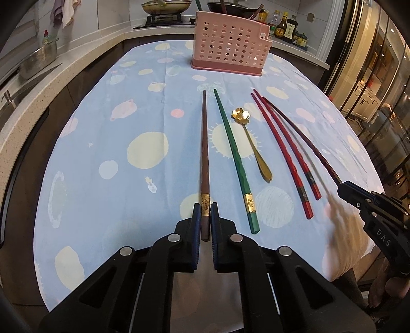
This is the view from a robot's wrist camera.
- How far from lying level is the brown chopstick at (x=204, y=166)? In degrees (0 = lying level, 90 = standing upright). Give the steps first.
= Ends: lower (x=205, y=241); upper (x=204, y=90)
Axis, upper to lower (right, down, forward): (0.01, 0.80, -0.60)
Up: (0.11, -0.55, -0.83)
Result: 3°
